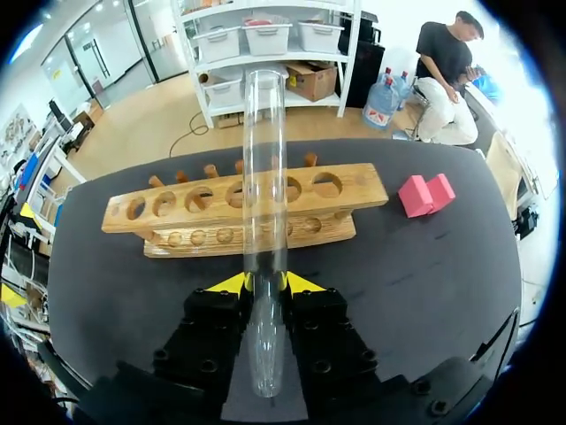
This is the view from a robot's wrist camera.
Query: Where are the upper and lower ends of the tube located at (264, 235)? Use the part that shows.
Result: (264, 70) and (268, 397)
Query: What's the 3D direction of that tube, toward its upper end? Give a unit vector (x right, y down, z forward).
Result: (-0.02, -1.00, 0.09)
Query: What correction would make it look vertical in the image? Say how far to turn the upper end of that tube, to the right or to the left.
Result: Turn it right by 1 deg.
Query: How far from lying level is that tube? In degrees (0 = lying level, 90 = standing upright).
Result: 20 deg.
